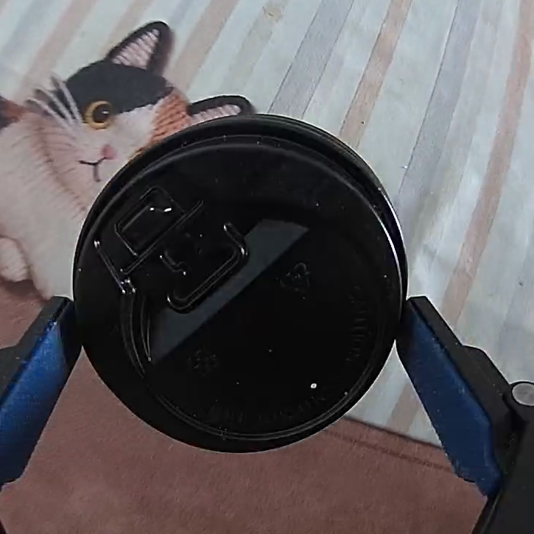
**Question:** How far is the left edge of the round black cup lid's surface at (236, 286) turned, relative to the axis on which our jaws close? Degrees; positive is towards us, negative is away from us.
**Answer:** -3

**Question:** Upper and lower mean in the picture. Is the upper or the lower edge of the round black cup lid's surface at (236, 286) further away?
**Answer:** Lower.

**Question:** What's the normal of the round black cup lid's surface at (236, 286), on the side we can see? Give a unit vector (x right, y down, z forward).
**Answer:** [0.03, 0.28, -0.96]

